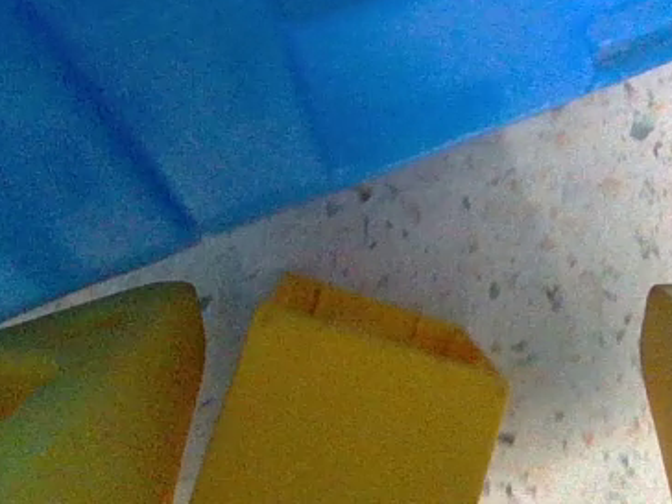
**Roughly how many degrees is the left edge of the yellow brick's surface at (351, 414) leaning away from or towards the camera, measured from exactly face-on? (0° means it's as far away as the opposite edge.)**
Towards the camera by 5°.

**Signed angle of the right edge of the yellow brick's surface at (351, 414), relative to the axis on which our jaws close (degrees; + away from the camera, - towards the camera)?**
10

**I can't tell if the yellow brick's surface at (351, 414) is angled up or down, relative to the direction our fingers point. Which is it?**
Up.

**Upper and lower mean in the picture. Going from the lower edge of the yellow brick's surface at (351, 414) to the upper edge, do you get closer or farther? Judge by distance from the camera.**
Closer.

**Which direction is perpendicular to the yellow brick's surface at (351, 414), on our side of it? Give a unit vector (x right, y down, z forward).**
[0.06, 0.07, -1.00]

